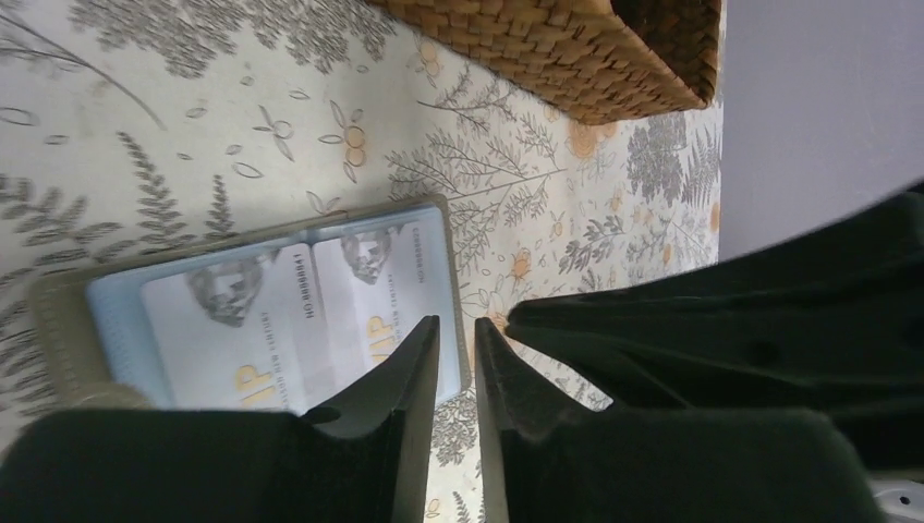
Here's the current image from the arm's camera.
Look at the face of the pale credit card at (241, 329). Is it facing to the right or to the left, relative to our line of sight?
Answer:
right
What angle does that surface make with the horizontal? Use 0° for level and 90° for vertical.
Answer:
7°
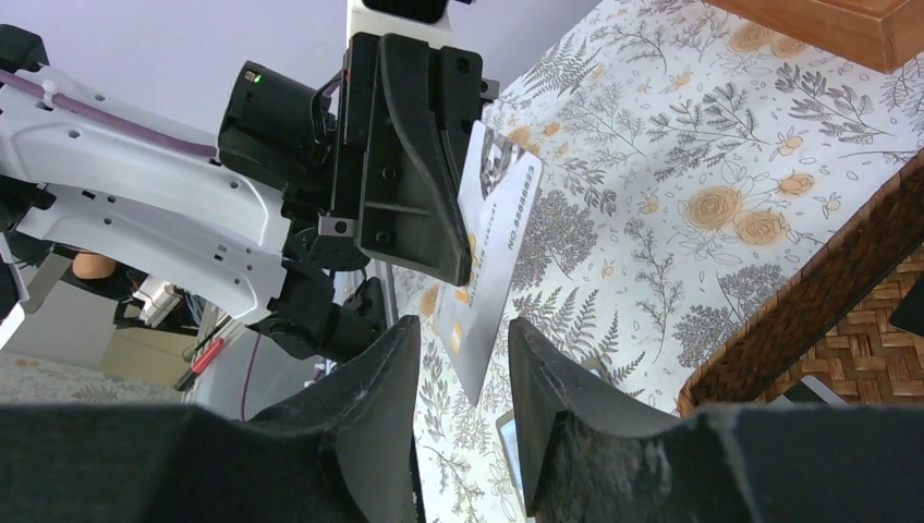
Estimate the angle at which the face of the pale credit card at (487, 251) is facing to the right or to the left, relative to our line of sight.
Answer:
left by 64°
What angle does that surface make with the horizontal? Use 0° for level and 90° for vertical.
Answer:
32°
